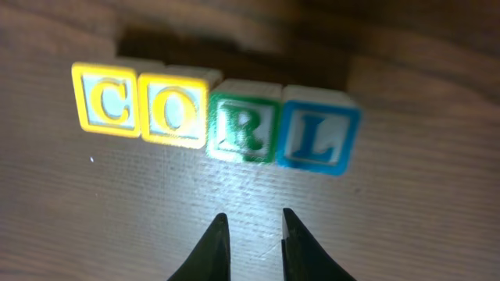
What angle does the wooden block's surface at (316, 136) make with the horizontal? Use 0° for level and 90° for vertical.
1 deg.
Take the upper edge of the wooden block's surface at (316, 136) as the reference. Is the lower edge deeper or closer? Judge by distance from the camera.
Deeper.
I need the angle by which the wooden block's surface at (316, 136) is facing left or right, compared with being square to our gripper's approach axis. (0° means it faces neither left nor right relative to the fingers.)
7 deg left.
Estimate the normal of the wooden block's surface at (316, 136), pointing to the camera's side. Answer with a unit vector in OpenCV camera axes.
[-0.11, 0.37, -0.92]
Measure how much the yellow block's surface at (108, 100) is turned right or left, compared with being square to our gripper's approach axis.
7 deg left.
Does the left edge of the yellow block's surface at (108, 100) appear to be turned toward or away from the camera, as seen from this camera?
Away from the camera.
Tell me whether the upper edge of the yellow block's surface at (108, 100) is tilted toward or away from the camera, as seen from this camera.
Toward the camera.
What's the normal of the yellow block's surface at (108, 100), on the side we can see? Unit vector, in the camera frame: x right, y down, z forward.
[-0.12, 0.37, -0.92]
